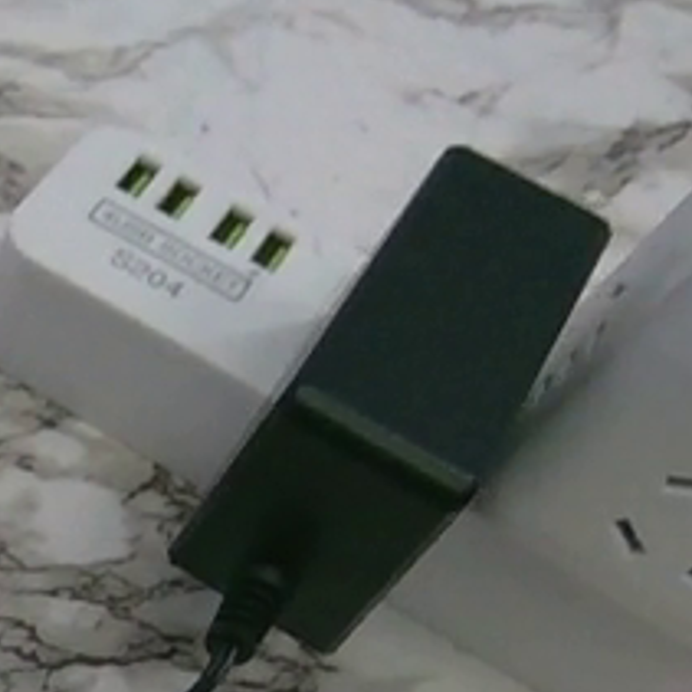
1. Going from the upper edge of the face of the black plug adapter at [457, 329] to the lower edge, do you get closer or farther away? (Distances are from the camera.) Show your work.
Normal (right, down, forward): [0.40, -0.64, -0.65]
Result: Closer.
